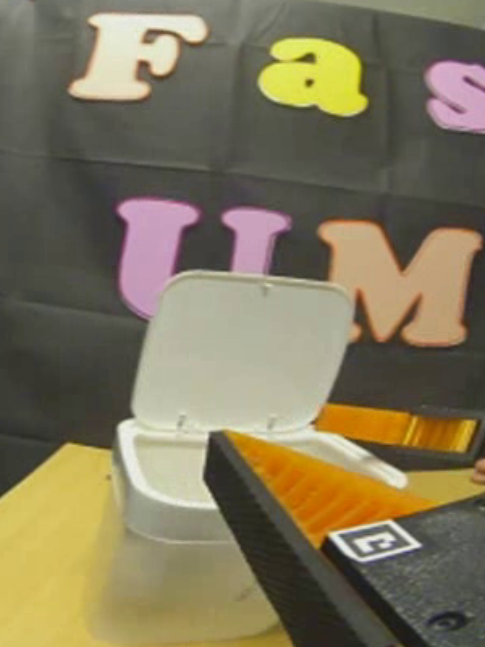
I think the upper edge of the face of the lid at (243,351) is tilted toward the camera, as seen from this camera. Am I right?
yes
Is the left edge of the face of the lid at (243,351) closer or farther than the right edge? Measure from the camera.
closer
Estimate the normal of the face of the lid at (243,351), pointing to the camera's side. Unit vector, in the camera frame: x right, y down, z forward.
(0.33, 0.34, -0.88)
